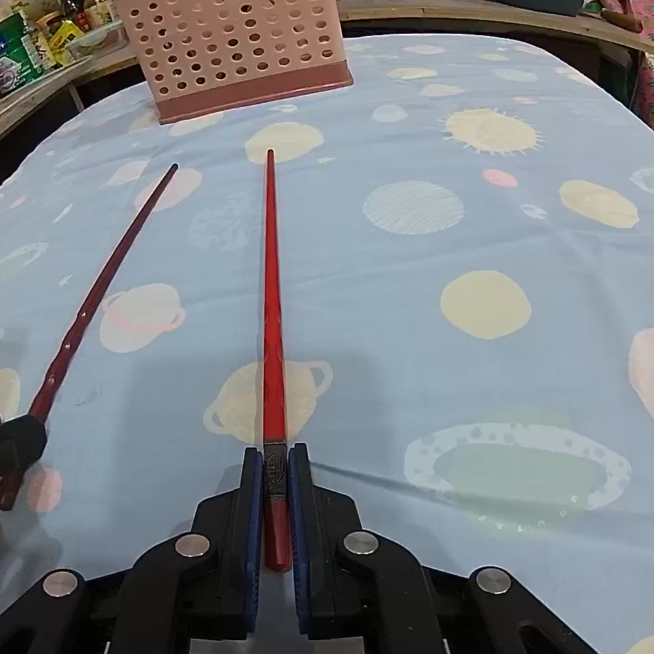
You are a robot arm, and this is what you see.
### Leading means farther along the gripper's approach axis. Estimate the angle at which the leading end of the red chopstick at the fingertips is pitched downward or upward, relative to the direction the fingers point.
Up by 36 deg

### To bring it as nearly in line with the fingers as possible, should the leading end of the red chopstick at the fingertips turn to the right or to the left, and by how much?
Turn it right by 2 deg

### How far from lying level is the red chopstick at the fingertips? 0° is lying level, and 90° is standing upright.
2 deg

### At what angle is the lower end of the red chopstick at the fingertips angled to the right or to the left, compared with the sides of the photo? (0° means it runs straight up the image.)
Right by 1 deg

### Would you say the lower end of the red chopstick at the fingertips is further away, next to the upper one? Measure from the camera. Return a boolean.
False

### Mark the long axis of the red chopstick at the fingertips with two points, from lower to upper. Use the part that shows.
[278, 571] and [269, 150]

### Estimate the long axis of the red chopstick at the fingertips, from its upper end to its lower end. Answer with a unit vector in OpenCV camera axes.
x=0.10, y=0.73, z=-0.68

